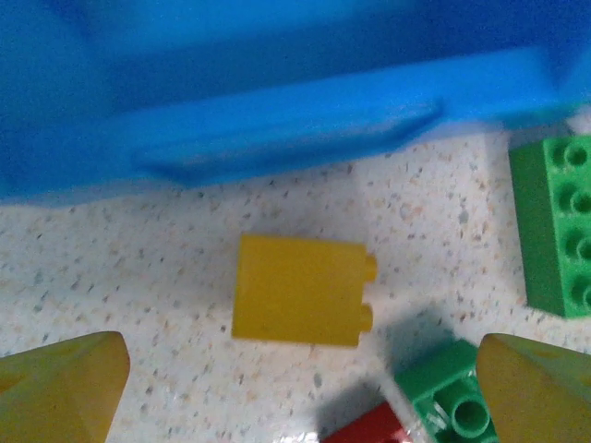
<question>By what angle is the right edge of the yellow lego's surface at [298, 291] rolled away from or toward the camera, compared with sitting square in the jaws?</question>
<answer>Away by 3°</answer>
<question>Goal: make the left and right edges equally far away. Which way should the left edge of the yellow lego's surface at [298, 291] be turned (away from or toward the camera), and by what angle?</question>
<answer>Turn it away from the camera by 3°</answer>
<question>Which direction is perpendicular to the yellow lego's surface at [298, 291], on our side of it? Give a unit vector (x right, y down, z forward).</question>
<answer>[0.04, -0.03, -1.00]</answer>
